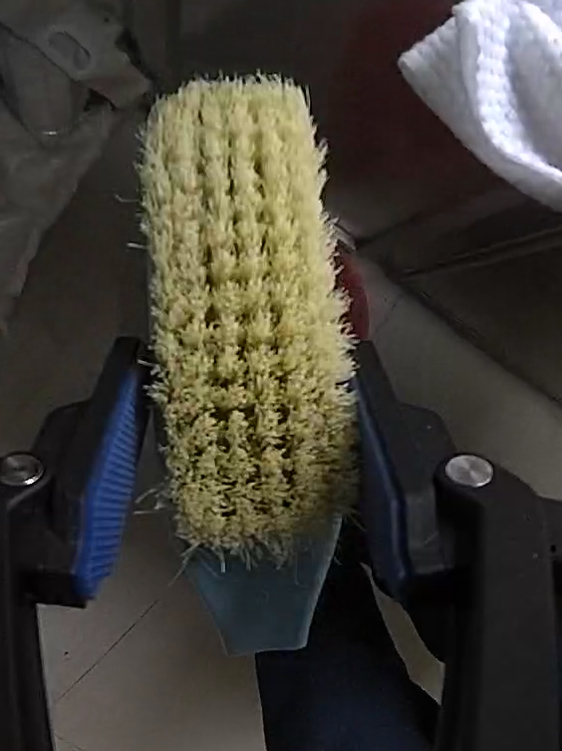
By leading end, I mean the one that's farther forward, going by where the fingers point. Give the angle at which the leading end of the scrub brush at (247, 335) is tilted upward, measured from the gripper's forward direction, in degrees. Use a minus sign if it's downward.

47

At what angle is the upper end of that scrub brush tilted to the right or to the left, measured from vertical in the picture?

Left by 5 degrees

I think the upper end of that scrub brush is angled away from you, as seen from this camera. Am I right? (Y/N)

Y

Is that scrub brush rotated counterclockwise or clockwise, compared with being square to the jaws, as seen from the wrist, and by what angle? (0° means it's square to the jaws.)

CCW by 6 degrees

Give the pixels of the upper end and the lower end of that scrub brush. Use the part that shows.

(227, 78) and (268, 590)

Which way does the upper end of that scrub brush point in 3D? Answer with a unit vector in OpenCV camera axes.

x=-0.09, y=-0.98, z=0.17

